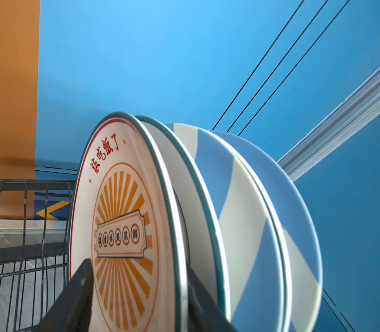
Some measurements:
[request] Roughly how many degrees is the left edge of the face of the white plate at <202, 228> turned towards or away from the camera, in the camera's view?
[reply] Away by 32 degrees.
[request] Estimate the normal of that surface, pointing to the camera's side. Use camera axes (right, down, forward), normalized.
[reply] x=-0.57, y=-0.15, z=-0.81
